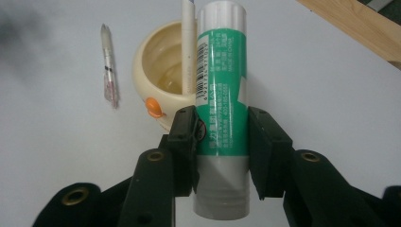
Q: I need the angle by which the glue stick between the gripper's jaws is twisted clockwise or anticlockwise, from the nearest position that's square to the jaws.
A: 1 degree anticlockwise
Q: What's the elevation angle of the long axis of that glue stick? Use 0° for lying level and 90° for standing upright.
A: 15 degrees
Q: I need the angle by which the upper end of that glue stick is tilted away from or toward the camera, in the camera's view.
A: 10 degrees away from the camera
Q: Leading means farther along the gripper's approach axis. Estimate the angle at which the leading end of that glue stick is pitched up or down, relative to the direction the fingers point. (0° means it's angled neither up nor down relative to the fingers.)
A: 65 degrees up
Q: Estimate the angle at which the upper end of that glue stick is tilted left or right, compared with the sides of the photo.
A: 2 degrees left
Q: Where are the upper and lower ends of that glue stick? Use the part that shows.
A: (218, 1) and (225, 219)
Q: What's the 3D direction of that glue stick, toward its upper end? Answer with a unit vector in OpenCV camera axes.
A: [-0.02, -0.99, 0.13]
